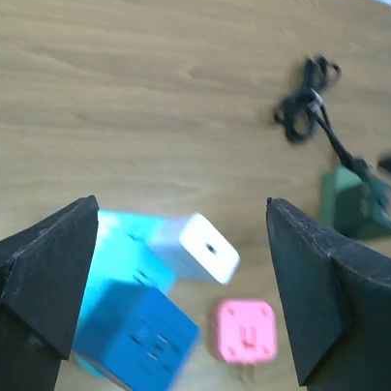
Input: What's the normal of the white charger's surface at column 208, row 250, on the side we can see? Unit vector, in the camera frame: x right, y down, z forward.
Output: x=0.57, y=-0.14, z=-0.81
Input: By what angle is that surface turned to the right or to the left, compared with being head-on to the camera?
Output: 37° right.
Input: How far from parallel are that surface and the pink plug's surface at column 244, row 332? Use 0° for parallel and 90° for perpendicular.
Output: 11°.
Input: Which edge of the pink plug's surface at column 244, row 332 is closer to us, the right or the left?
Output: Left.
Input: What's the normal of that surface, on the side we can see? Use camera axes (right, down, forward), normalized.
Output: x=0.45, y=-0.26, z=-0.85
